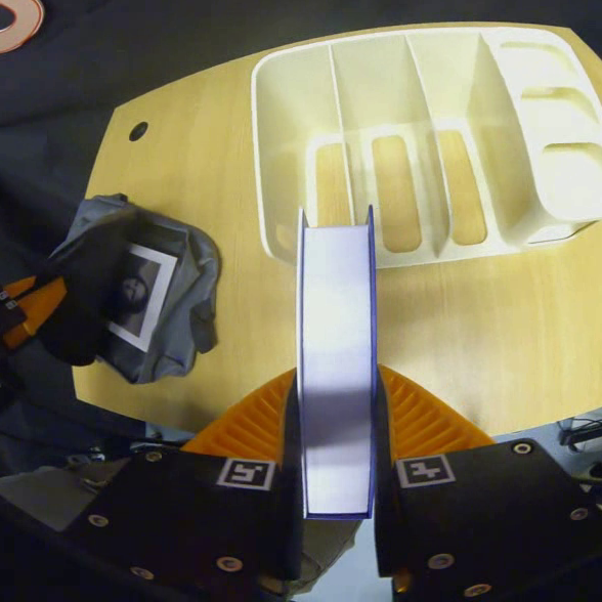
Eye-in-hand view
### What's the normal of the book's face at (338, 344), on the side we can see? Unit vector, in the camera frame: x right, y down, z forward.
(-0.11, -0.10, -0.99)

